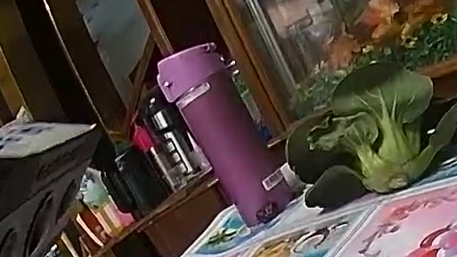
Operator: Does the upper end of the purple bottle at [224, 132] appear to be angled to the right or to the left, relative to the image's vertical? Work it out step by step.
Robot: Ends: upper [179, 47]; lower [274, 217]
Result: left
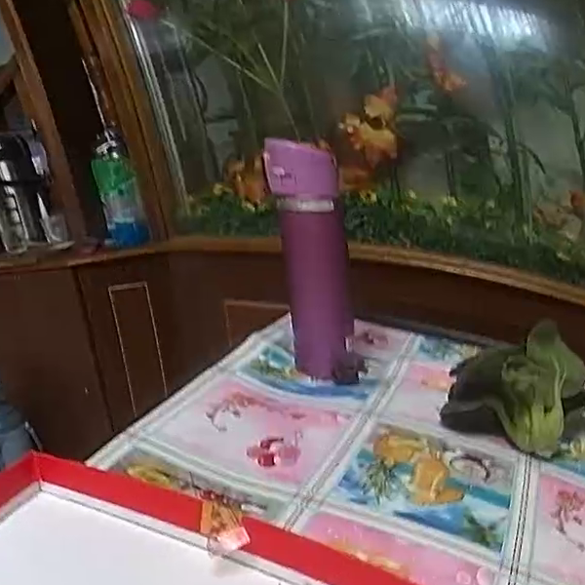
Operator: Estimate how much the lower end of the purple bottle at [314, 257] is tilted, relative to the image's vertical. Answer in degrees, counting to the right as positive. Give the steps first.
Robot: Ends: lower [325, 380]; upper [293, 137]
Result: 8
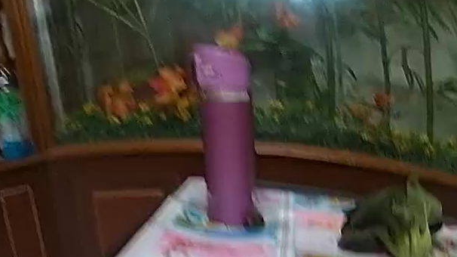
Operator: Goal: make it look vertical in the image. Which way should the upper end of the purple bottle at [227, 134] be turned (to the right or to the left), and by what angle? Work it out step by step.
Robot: Ends: upper [219, 44]; lower [231, 225]
Result: turn it 4 deg right
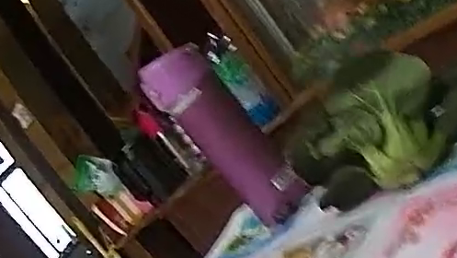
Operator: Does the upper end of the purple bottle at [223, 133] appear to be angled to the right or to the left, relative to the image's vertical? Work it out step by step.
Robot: Ends: upper [159, 52]; lower [291, 214]
Result: left
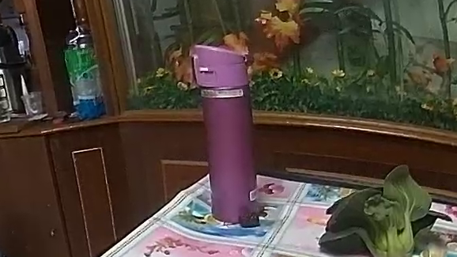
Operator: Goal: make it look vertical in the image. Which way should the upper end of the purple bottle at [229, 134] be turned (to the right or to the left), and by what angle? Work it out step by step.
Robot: Ends: upper [217, 42]; lower [236, 226]
Result: turn it 6 deg right
